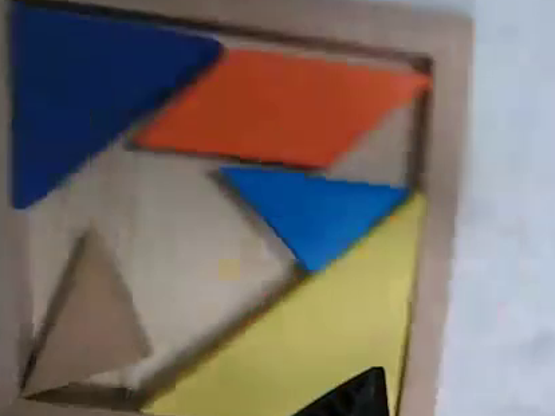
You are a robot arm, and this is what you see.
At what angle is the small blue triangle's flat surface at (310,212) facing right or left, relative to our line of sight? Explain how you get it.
Normal (right, down, forward): (-0.13, 0.00, -0.99)
Result: 5° left
